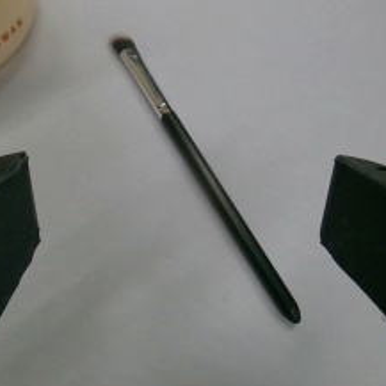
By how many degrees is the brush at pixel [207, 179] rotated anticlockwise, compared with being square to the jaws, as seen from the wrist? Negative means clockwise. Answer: 34
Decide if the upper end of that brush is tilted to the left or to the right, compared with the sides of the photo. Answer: To the left
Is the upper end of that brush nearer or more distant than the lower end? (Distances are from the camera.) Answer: More distant
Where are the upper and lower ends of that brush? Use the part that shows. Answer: [115, 35] and [298, 322]
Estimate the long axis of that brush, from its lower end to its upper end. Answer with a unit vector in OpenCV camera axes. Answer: [-0.50, -0.82, 0.28]
